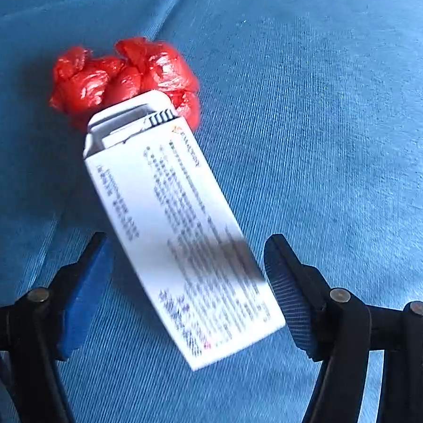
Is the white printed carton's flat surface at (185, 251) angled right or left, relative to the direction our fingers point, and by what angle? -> Right by 5 deg.
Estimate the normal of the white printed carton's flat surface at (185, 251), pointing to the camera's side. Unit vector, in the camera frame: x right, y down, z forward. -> [0.16, -0.02, -0.99]
